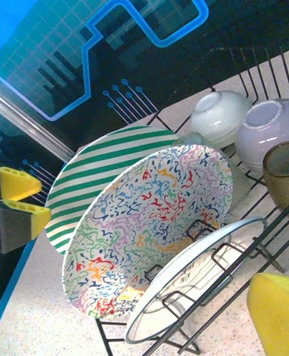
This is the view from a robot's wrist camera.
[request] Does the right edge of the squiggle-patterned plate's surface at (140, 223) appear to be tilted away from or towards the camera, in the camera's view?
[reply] Away.
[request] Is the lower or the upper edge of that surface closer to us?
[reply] Upper.
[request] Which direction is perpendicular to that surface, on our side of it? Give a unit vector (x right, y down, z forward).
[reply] [0.60, 0.44, -0.67]
